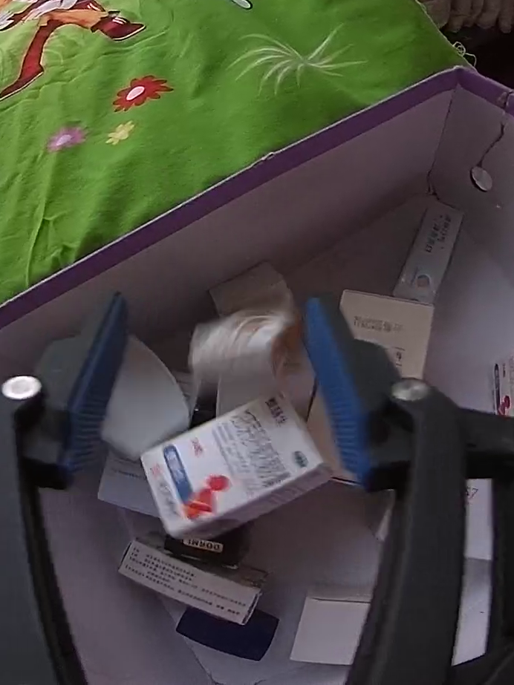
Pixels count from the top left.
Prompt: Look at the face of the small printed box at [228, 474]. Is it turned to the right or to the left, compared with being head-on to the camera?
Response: Left.

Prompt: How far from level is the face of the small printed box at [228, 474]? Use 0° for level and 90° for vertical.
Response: 12°.

